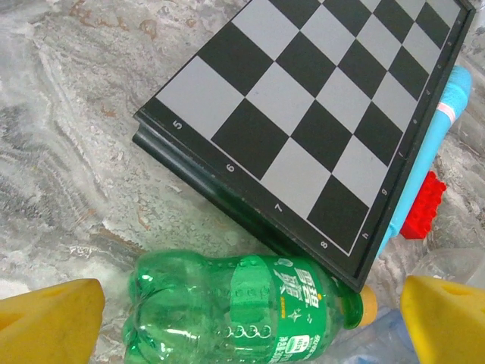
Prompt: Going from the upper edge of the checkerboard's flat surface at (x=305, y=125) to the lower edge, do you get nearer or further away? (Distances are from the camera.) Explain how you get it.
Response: Normal (right, down, forward): (0.37, -0.20, -0.91)
Result: nearer

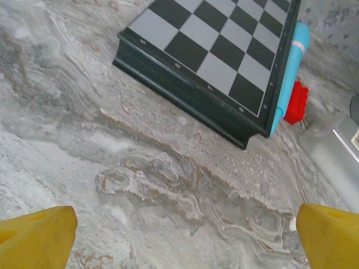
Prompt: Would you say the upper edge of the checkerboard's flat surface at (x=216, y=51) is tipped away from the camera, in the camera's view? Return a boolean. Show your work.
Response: Normal (right, down, forward): (0.38, -0.38, -0.84)
Result: true

